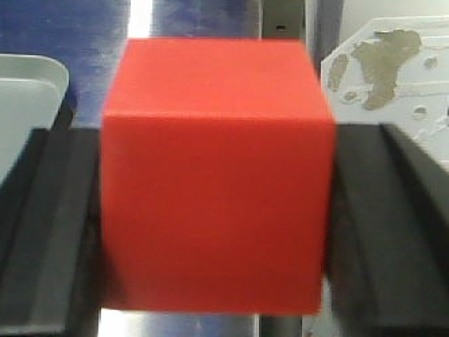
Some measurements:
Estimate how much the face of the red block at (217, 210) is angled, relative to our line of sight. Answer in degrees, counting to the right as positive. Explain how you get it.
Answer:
Normal (right, down, forward): (0.09, 0.49, -0.87)
Result: 6
